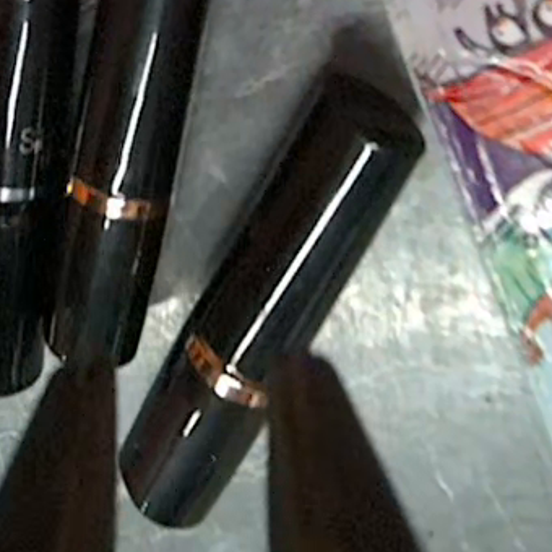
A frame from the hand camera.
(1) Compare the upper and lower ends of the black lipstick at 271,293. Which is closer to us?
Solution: The upper end
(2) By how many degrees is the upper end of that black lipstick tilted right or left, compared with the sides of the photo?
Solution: 29° right
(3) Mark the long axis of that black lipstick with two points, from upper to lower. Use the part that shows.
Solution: 381,93 and 147,515
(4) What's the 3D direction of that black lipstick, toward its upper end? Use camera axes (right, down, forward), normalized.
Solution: x=0.48, y=-0.74, z=-0.48
